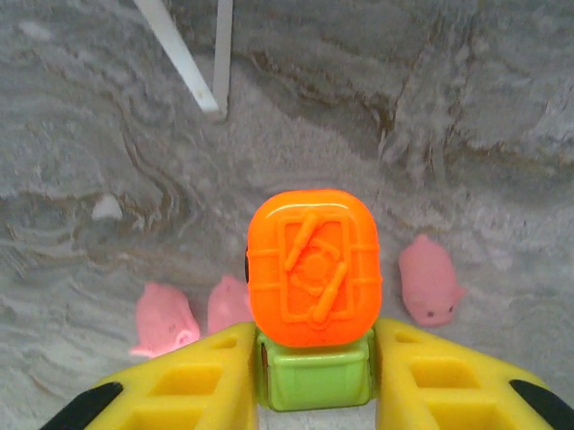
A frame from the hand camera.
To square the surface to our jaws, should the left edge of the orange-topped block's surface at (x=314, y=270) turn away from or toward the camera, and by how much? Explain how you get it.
Normal (right, down, forward): (-0.04, -0.08, -1.00)
Line between the fingertips: (1.00, -0.02, -0.07)
Result: Turn it 2° away from the camera
